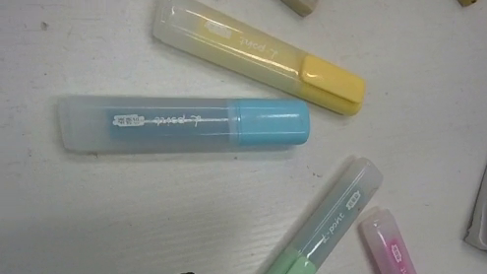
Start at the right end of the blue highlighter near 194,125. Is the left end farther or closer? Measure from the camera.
closer
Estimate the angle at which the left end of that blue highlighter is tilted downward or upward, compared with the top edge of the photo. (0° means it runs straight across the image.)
0°
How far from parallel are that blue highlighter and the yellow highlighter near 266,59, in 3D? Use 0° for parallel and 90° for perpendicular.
20°
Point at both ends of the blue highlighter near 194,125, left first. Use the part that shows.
60,125 and 309,125
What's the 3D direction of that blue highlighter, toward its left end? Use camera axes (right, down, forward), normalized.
[-0.96, 0.03, -0.26]
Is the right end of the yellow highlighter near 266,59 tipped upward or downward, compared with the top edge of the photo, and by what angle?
down by 24°
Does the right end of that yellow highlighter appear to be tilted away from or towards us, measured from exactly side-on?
away
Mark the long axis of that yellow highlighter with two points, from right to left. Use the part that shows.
362,102 and 156,11
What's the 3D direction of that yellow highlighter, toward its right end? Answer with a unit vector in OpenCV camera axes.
[0.93, 0.30, 0.20]
